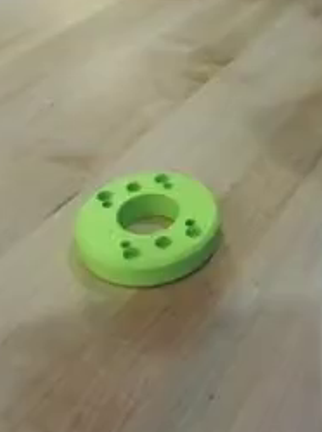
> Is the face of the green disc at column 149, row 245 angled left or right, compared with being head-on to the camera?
Left
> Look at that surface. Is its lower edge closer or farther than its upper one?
Closer
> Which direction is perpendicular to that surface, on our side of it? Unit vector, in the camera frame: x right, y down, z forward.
(-0.11, -0.73, -0.67)
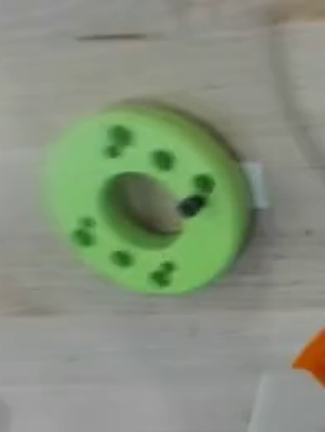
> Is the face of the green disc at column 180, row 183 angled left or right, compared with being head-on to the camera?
Left
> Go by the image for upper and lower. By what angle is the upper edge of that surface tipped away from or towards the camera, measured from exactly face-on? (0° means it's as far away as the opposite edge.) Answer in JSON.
{"direction": "towards", "degrees": 22}
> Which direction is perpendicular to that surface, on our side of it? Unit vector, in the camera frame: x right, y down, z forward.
(-0.41, 0.40, -0.82)
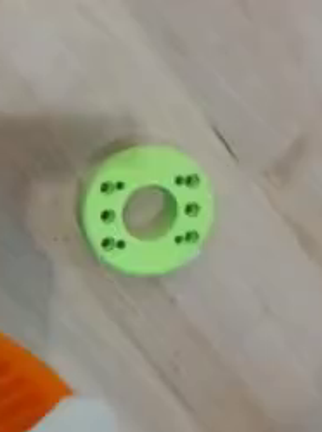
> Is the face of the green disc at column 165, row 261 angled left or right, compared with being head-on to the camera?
Right
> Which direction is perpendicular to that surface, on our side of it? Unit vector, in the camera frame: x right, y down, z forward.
(0.32, 0.11, -0.94)
